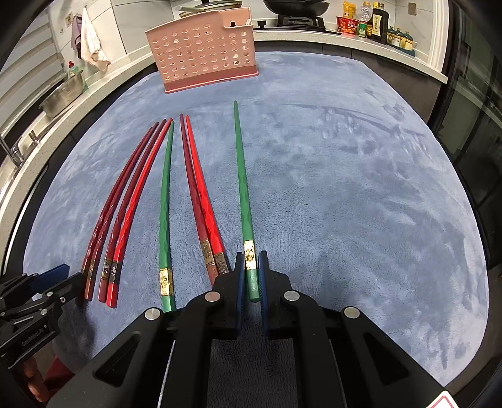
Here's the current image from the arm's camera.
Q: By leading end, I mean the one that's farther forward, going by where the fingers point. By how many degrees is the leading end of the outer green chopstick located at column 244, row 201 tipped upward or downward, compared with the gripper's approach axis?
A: 42 degrees up
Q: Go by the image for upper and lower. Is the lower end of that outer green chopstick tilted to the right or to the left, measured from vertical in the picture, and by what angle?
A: 6 degrees right
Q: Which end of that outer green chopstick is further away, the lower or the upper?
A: Upper
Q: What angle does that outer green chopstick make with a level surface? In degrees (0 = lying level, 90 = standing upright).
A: 1 degree
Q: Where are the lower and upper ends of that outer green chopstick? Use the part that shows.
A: column 255, row 301 and column 235, row 101
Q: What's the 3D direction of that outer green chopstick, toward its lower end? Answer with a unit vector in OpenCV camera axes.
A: x=0.10, y=0.81, z=-0.57
